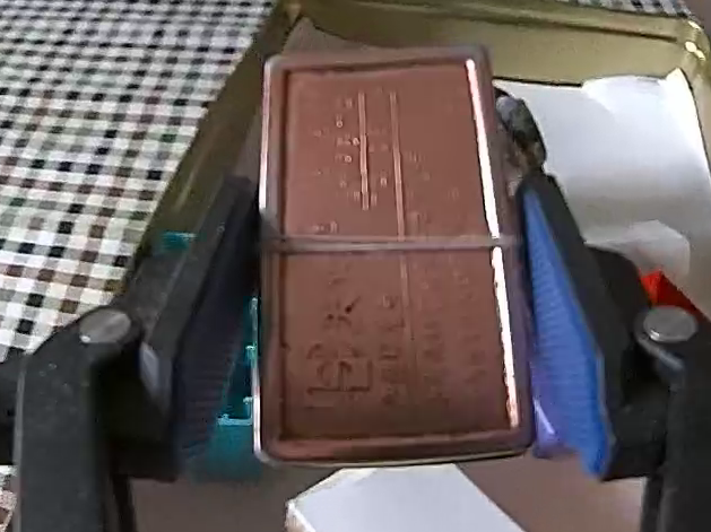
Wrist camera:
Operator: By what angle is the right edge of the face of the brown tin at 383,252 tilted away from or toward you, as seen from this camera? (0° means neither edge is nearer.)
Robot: 2° toward
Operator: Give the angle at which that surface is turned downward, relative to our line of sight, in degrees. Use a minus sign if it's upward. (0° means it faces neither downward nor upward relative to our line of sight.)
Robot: -17
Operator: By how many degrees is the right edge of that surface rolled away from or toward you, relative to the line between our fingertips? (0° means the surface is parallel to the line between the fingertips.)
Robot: 3° toward
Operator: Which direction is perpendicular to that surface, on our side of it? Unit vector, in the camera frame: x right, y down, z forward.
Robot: [-0.07, -0.28, -0.96]
